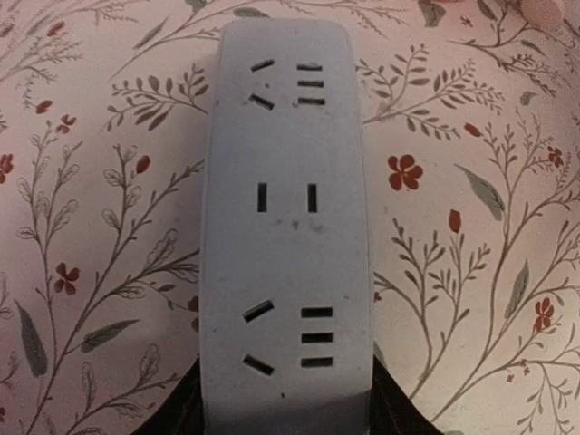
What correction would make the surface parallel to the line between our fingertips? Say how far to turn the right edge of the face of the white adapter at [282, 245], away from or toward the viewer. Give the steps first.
Normal (right, down, forward): x=0.06, y=-0.20, z=-0.98
Line between the fingertips: x=1.00, y=0.00, z=0.00
Result: turn it 3° toward the viewer
